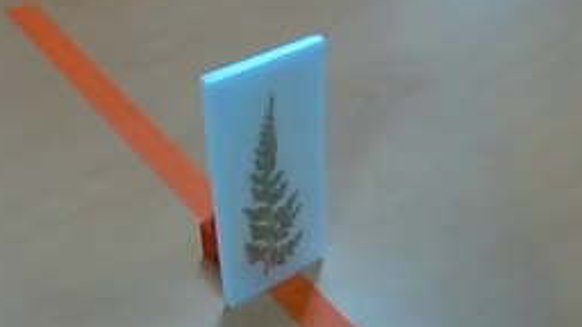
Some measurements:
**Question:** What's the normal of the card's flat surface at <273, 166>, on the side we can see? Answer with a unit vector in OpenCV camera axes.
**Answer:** (0.59, 0.49, -0.65)

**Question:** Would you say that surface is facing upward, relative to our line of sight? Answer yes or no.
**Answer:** No.

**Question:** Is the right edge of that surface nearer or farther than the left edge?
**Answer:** Farther.

